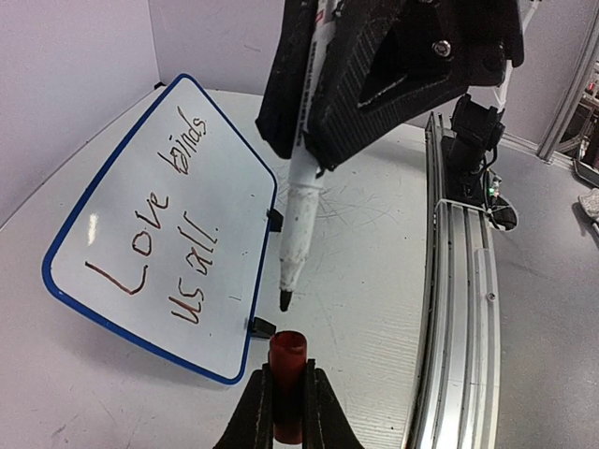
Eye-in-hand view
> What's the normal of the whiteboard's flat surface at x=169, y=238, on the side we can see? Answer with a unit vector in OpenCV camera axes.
(0.86, -0.27, -0.43)
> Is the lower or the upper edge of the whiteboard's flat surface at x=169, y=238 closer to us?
The lower edge
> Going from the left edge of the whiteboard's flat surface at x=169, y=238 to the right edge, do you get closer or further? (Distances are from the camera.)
Further
